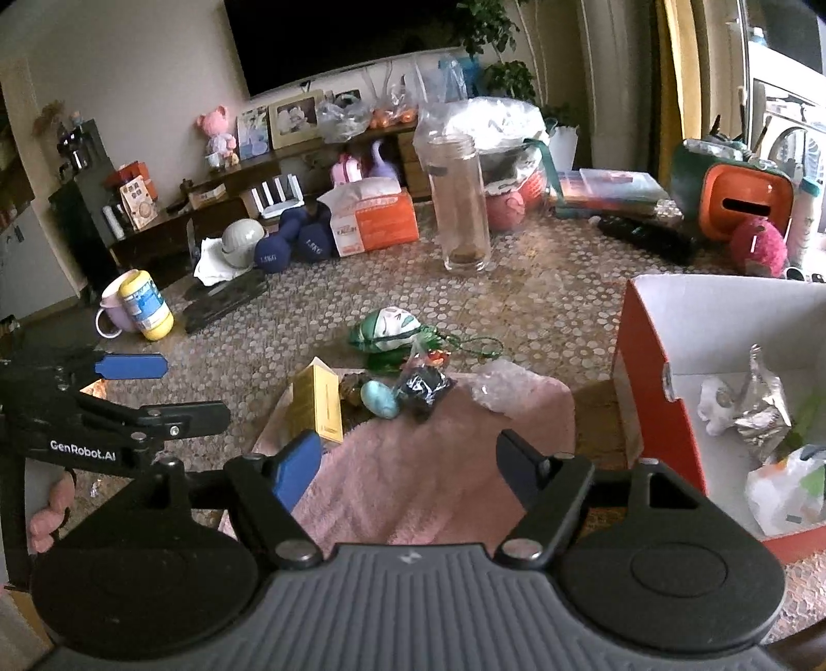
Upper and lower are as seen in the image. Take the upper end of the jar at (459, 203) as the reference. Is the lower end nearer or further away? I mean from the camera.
Further away
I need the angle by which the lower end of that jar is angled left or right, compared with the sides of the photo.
Right by 10 degrees
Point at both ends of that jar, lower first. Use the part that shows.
(470, 271) and (447, 135)
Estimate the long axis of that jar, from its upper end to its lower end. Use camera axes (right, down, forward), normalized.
x=0.21, y=0.71, z=0.67
